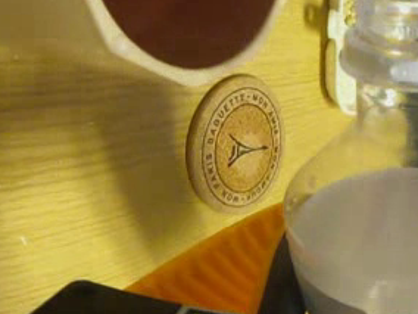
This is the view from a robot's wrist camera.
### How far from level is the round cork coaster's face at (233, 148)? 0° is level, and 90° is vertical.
1 deg.

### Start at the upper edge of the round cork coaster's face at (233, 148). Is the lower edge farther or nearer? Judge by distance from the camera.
Farther.

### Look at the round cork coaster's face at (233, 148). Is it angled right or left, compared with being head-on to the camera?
Right.

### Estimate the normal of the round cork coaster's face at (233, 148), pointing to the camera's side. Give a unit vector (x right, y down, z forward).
x=0.74, y=0.15, z=-0.65

